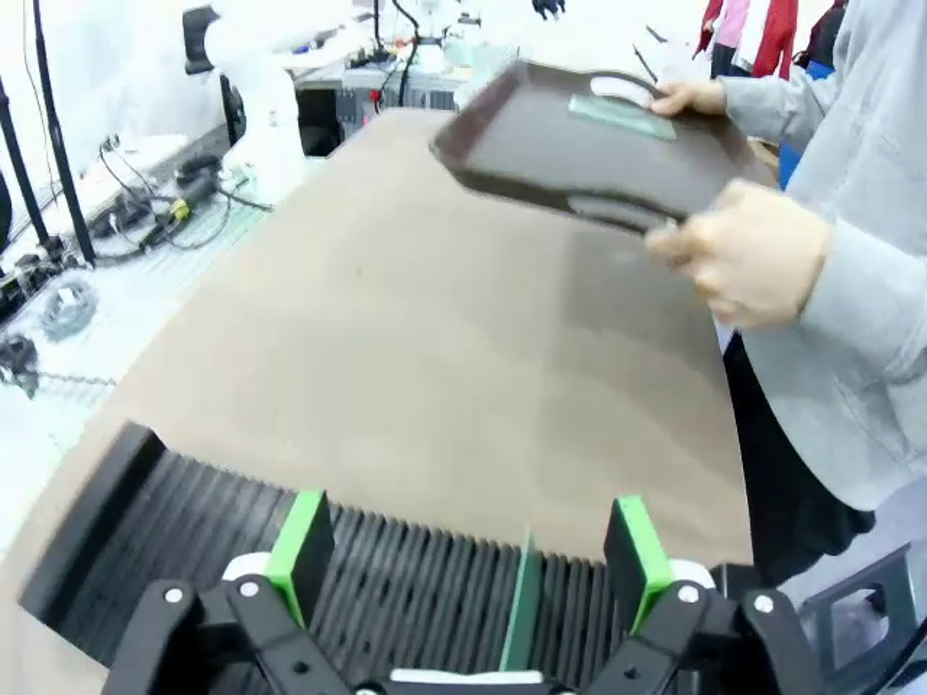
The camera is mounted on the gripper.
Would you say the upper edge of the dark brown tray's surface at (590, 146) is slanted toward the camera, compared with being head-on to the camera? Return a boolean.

false

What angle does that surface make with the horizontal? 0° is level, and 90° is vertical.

6°

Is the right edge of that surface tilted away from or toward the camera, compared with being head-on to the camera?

away

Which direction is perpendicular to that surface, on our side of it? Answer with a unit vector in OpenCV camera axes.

(0.10, -0.68, -0.73)

